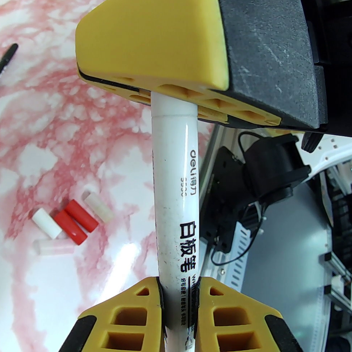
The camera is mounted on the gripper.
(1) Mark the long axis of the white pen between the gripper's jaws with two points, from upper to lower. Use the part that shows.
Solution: (173, 91) and (180, 351)
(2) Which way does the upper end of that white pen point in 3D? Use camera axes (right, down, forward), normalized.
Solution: x=-0.02, y=-0.99, z=-0.13
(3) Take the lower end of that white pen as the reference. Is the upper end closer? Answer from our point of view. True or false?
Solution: True.
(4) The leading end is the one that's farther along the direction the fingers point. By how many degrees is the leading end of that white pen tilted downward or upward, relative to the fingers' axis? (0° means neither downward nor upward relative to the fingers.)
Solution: Up by 68 degrees.
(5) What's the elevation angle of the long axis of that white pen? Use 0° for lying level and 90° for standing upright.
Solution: 27 degrees.
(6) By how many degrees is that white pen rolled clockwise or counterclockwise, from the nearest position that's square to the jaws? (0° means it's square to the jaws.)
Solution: CCW by 2 degrees.
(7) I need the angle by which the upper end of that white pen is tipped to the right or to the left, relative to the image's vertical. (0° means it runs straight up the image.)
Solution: Left by 2 degrees.
